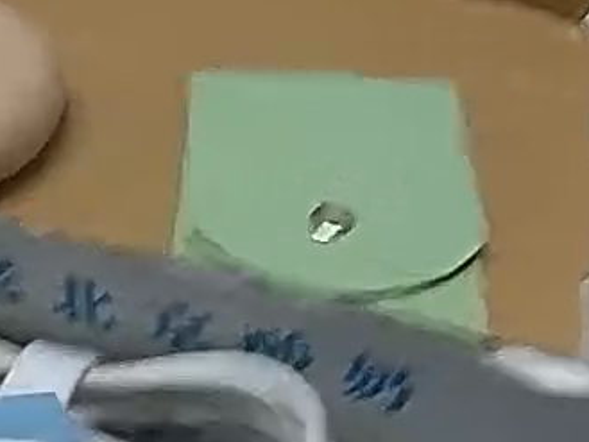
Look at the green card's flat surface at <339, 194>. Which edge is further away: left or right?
Right.
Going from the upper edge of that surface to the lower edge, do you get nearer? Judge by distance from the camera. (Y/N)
Y
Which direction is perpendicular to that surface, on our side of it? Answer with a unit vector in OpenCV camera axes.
[0.07, -0.72, -0.69]
